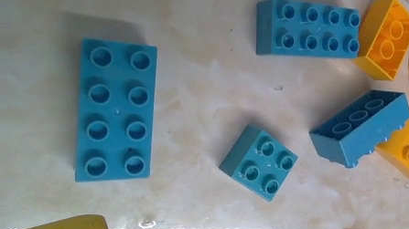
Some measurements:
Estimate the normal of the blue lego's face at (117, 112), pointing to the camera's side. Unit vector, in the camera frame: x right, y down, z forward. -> (0.32, 0.14, -0.93)
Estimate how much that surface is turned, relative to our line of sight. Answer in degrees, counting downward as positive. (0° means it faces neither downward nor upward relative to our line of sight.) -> 8
